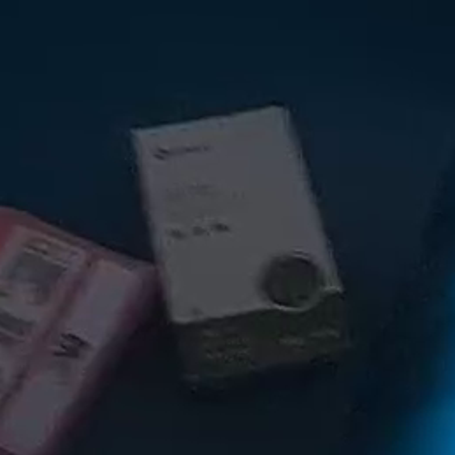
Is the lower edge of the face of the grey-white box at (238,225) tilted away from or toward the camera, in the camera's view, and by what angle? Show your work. Normal (right, down, forward): x=0.05, y=-0.38, z=-0.93
Result: toward by 22 degrees
